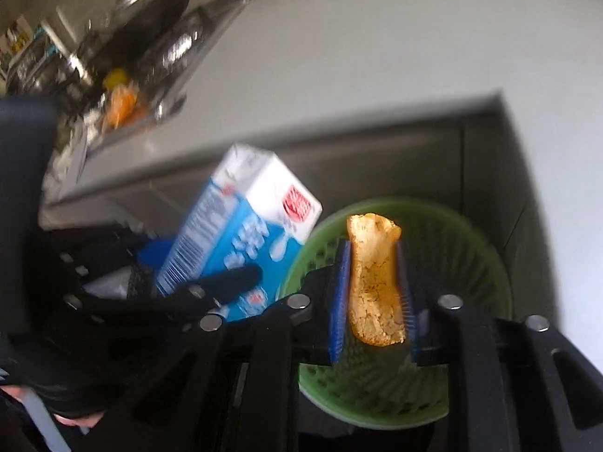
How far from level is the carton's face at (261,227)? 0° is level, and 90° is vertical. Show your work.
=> Normal (right, down, forward): (0.59, 0.21, -0.78)
Up: (-0.45, -0.39, -0.80)
Result: 74°
